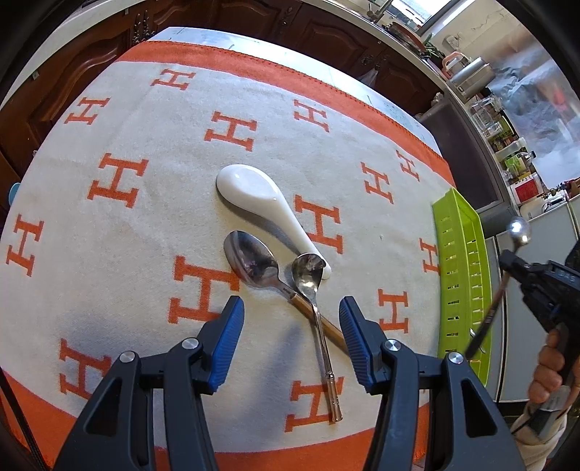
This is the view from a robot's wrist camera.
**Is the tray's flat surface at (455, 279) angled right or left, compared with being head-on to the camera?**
left

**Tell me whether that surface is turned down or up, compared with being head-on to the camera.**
up

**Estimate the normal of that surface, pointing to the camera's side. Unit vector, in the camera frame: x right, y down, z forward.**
x=-0.93, y=-0.28, z=-0.23

